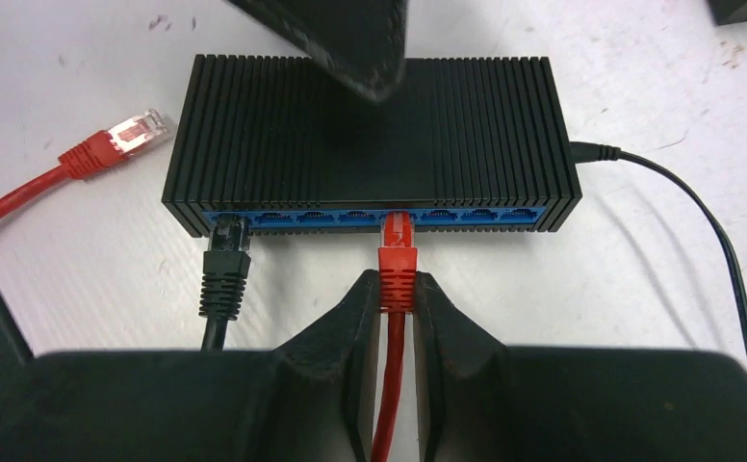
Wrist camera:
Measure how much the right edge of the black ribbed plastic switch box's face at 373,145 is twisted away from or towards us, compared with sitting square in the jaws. 2° away.
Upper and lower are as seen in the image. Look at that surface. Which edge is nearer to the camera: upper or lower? Lower.
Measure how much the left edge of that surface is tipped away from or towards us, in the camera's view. 2° away.
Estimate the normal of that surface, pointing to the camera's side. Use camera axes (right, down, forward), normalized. (-0.03, -0.36, -0.93)
